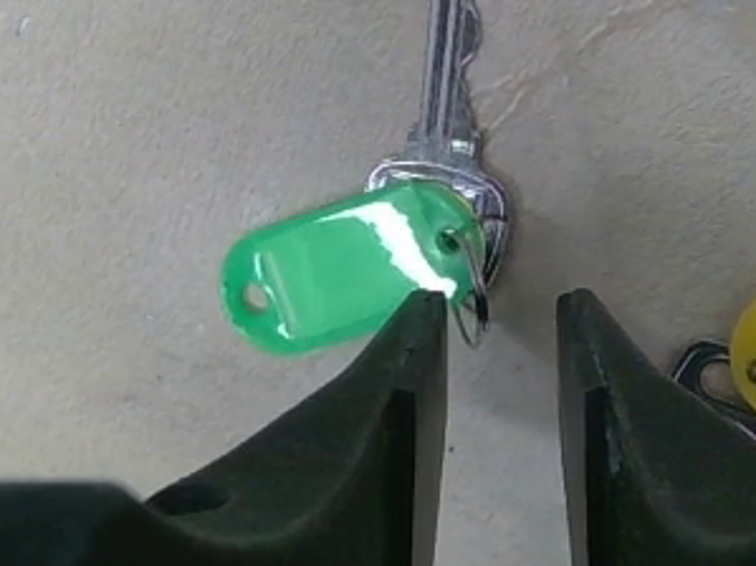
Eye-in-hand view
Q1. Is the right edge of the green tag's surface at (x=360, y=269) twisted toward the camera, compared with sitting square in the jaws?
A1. yes

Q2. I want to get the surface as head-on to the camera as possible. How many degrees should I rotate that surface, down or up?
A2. turn it 13 deg up

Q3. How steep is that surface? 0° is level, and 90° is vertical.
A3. 4 deg

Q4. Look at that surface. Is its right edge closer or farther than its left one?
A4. closer

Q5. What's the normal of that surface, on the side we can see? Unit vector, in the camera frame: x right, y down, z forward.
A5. (-0.42, 0.21, -0.88)

